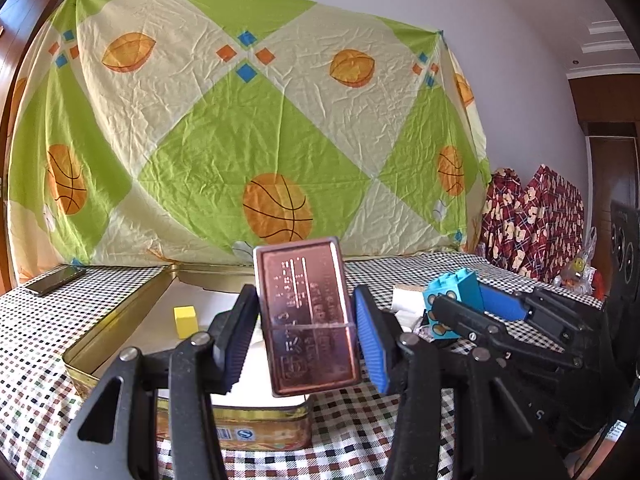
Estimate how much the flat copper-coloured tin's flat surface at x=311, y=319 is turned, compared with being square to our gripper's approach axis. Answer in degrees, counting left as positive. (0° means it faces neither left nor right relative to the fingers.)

1

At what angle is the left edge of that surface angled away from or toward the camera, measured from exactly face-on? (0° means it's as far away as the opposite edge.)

toward by 1°

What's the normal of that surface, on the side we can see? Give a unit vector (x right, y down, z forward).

x=0.06, y=-0.32, z=-0.95

